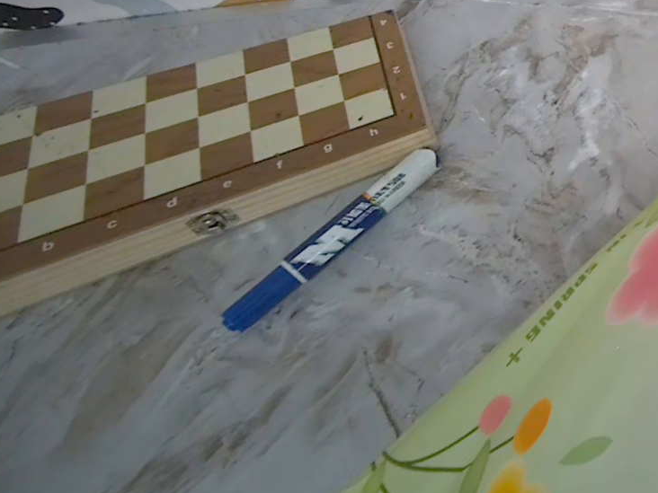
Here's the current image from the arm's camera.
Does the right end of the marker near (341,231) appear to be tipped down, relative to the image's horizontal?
No.
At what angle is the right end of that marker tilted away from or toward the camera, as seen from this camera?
1° away from the camera.
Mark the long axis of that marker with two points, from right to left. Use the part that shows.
(435,154) and (227,327)
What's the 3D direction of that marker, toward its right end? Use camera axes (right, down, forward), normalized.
(0.74, -0.68, 0.00)
